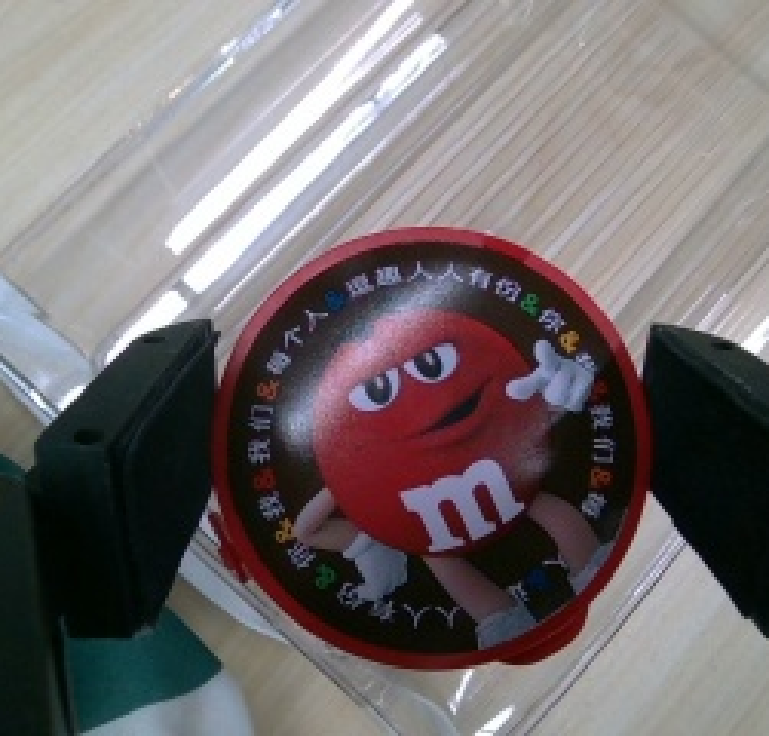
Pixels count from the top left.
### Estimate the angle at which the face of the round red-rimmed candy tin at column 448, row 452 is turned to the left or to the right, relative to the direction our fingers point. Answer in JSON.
{"direction": "left", "degrees": 1}

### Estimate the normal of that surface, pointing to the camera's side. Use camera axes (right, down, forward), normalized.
x=-0.01, y=-0.05, z=-1.00

